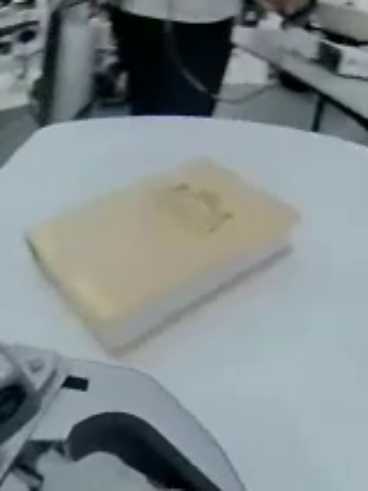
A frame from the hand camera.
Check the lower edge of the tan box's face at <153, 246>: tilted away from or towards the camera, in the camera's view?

Towards.

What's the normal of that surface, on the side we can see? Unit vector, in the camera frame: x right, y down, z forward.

x=0.01, y=-0.76, z=-0.65

